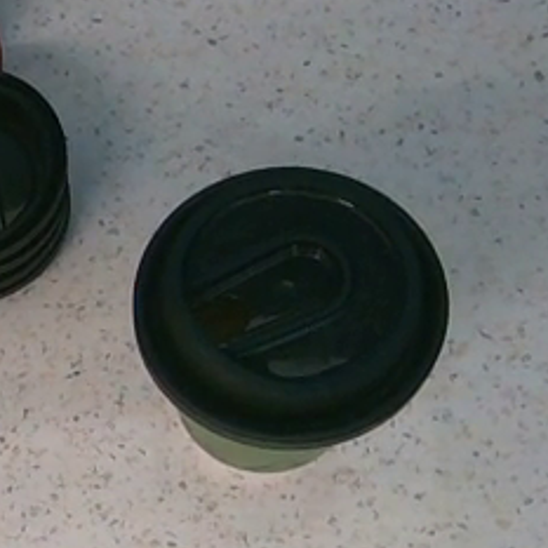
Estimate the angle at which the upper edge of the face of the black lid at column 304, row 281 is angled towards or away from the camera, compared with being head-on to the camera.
25 deg away from the camera

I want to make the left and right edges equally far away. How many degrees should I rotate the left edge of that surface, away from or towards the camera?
Turn it 6 deg away from the camera

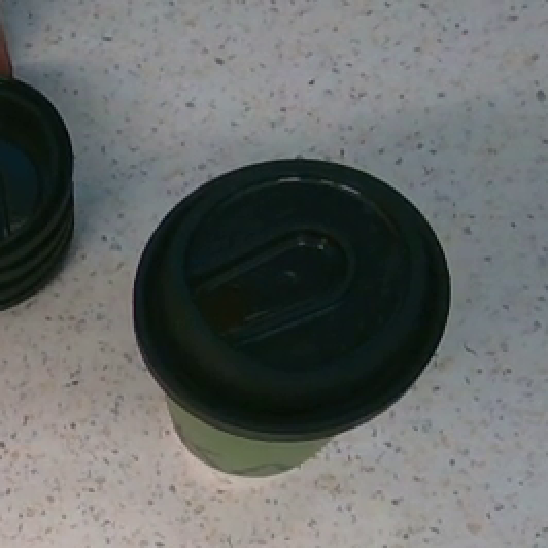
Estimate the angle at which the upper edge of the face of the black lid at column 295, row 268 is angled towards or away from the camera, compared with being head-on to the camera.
29 deg away from the camera

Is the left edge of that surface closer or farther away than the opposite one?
Closer

